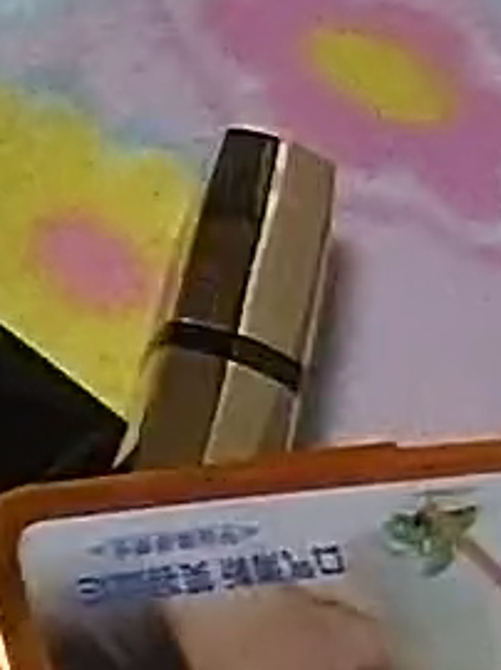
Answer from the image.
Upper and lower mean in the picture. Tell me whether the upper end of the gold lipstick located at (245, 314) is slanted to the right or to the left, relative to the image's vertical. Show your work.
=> Ends: upper (295, 140); lower (192, 488)
Result: to the right
